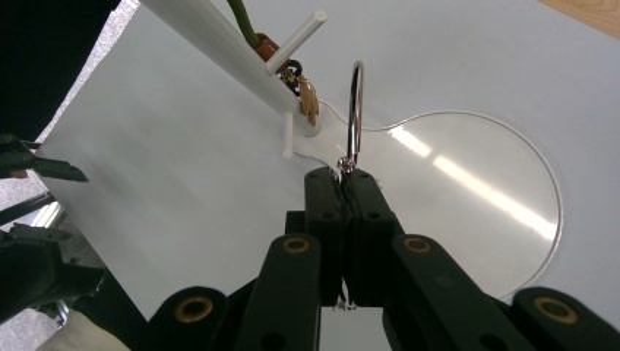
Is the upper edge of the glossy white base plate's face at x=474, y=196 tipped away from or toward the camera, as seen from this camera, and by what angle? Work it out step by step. Normal (right, down, forward): x=-0.28, y=-0.14, z=-0.95
Result: Away by 4°.
